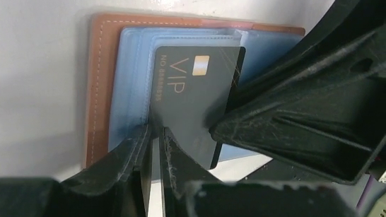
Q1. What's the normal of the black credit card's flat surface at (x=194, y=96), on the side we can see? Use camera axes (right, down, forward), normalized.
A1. x=0.54, y=0.44, z=-0.72

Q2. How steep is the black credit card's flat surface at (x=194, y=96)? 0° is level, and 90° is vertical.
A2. 4°

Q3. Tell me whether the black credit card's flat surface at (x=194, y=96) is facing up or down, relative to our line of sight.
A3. Down

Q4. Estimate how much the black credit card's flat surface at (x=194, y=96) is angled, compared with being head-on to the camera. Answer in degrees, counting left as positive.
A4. -37

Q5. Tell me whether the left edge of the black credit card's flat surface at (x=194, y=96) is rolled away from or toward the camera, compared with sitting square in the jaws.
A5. Toward

